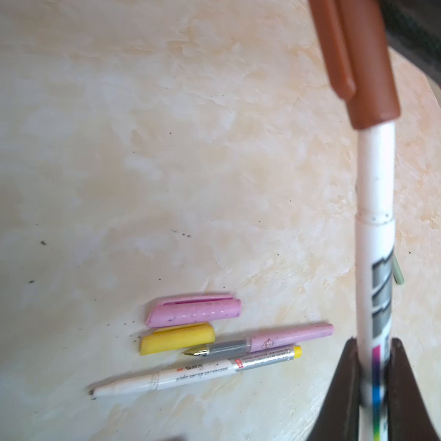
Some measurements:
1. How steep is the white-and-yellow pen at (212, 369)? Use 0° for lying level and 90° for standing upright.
2 degrees
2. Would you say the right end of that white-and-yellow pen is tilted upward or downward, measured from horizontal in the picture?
Up
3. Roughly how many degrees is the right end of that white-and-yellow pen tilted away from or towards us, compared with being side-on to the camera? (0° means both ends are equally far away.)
12 degrees away
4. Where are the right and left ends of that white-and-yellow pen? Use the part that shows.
(300, 350) and (88, 395)
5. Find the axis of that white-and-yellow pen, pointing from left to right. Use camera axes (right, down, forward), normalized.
(0.98, 0.12, 0.17)
